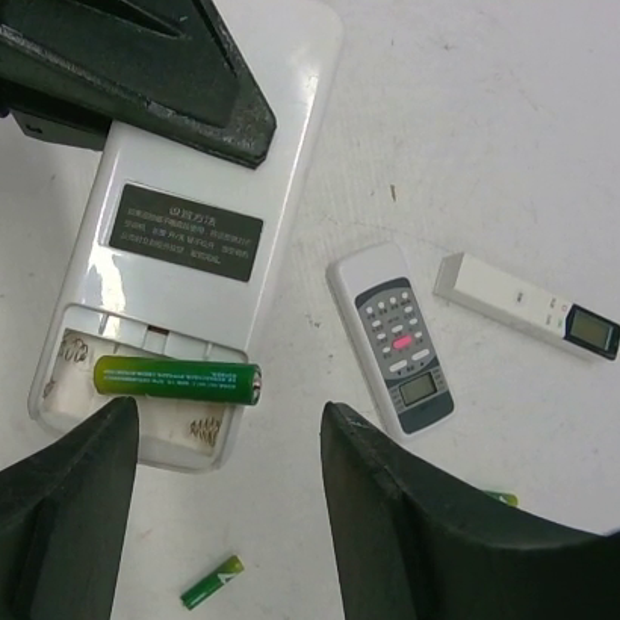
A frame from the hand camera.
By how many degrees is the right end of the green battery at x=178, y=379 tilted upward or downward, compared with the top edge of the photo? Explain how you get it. Ends: right x=261, y=385; left x=93, y=372
Result: 5° downward
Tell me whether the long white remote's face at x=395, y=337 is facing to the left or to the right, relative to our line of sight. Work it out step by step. Normal (right, down, forward): (0.37, -0.09, -0.93)
Result: to the right
